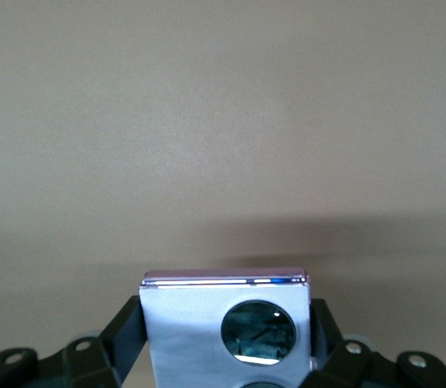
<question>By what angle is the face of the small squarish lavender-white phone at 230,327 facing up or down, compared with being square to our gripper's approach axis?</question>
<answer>down by 1°</answer>
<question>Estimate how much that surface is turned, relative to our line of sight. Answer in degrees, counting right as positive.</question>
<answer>-10</answer>
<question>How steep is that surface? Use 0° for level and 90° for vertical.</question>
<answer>6°</answer>
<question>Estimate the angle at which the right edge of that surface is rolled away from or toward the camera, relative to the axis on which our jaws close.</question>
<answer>toward by 5°</answer>
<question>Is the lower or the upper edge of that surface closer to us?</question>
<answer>upper</answer>
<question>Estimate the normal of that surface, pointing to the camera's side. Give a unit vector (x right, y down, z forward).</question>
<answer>[-0.18, 0.12, -0.98]</answer>
